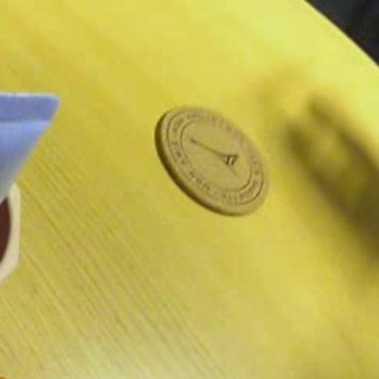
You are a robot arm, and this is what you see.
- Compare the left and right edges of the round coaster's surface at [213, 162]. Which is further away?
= The right edge
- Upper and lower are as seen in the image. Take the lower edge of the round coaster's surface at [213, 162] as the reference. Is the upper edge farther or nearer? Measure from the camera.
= Farther
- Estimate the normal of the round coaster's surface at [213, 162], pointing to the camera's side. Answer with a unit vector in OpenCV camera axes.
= (0.56, -0.51, -0.66)
